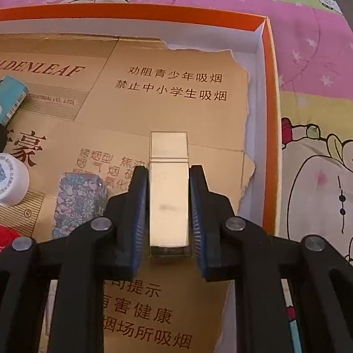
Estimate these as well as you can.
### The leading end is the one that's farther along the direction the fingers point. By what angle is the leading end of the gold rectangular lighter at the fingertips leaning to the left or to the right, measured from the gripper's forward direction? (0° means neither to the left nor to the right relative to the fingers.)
Right by 1 degree.

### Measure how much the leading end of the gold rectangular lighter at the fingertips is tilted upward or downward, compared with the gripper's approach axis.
Up by 37 degrees.

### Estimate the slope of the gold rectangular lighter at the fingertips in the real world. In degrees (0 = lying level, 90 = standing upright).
1 degree.

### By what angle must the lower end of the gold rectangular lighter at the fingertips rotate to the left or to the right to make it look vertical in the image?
Turn it right by 1 degree.

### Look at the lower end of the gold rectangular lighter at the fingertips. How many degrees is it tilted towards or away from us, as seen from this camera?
Towards by 21 degrees.

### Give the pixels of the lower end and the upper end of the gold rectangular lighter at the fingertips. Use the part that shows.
(168, 255) and (170, 131)

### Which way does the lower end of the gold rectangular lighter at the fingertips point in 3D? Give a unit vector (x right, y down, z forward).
x=0.00, y=0.92, z=-0.39

